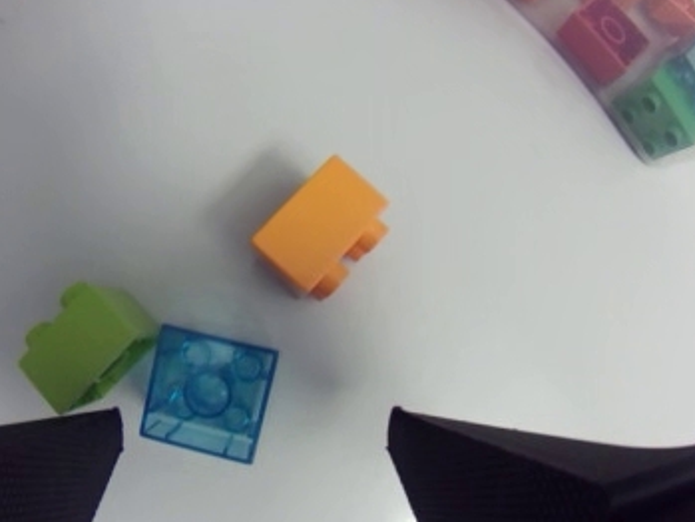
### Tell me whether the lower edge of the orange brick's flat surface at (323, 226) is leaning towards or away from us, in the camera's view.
Towards

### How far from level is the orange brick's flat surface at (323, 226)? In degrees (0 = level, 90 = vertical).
1°

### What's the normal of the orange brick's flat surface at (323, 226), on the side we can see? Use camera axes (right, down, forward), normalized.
x=0.16, y=-0.13, z=-0.98

